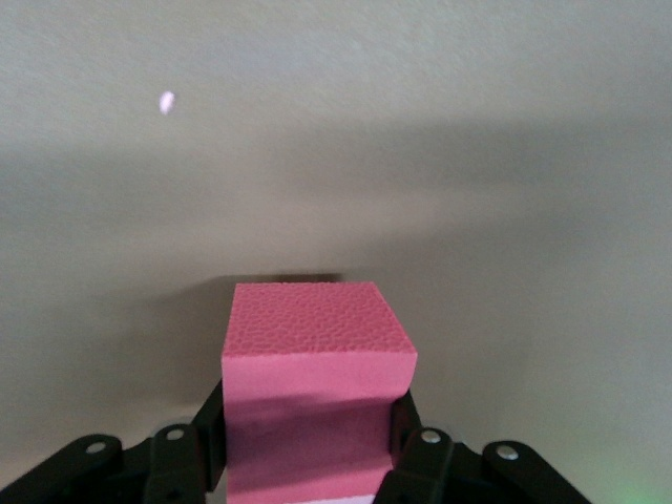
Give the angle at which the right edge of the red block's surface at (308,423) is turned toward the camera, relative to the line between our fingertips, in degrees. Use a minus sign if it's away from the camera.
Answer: -11
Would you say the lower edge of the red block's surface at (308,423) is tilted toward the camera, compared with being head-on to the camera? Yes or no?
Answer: no
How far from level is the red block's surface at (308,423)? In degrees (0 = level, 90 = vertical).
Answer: 3°
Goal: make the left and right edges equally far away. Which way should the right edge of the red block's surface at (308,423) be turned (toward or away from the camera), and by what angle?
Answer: turn it 9° toward the camera
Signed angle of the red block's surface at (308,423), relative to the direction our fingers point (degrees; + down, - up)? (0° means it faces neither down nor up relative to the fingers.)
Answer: 13
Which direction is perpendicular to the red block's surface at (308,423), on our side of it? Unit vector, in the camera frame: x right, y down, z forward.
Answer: x=0.18, y=0.29, z=-0.94
